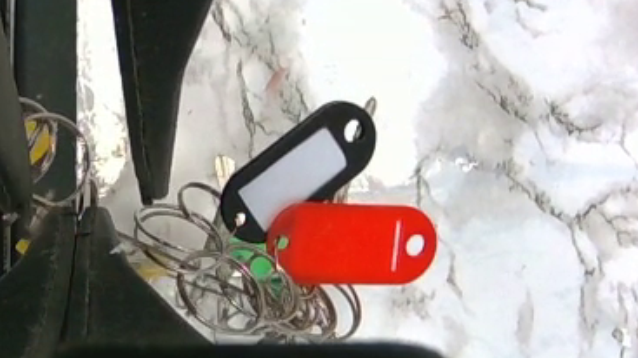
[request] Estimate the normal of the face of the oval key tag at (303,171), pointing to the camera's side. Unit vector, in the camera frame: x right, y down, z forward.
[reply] x=0.37, y=0.15, z=-0.92
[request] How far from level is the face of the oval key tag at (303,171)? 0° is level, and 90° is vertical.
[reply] 23°.
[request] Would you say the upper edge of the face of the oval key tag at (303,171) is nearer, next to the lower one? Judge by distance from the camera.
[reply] Yes.
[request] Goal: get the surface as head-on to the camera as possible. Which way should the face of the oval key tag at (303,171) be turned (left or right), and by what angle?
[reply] Turn it 21° left.
